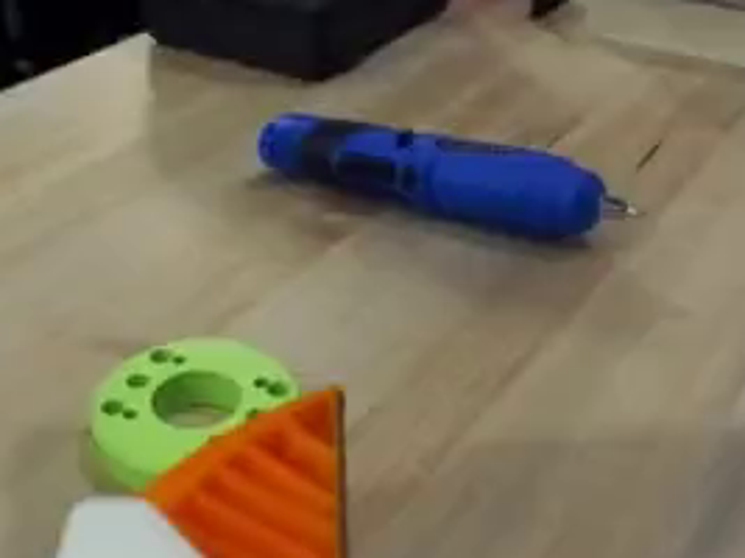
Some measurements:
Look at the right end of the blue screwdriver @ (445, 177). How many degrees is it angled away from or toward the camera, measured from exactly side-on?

toward the camera by 19°

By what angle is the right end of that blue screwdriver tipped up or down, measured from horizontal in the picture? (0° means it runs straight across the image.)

down by 12°

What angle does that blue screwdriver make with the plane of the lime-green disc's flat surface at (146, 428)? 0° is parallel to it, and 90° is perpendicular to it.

1°

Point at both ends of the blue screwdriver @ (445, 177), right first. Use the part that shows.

(633, 217) and (260, 137)

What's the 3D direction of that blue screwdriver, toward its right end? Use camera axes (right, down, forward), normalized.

(0.90, 0.24, -0.36)

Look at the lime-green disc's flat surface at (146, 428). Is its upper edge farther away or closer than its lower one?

farther away

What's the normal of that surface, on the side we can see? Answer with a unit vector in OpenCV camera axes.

(0.02, -0.84, -0.54)

